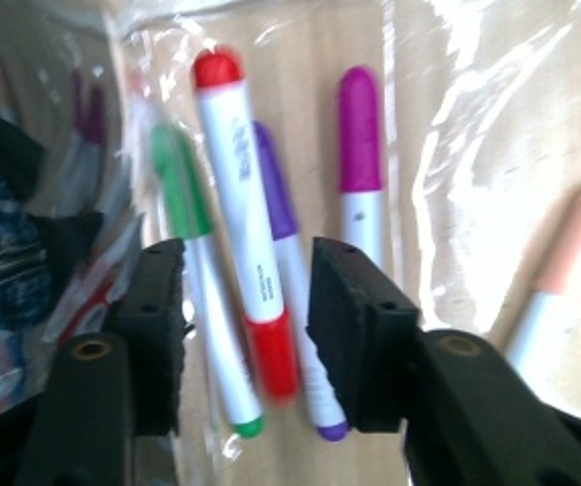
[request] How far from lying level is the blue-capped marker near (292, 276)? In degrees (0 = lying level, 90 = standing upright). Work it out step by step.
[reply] Ends: upper (262, 123); lower (325, 442)
Axis, lower to upper (right, down, forward): (-0.19, -0.97, -0.15)
Up: (0.10, 0.12, -0.99)
Result: 0 degrees
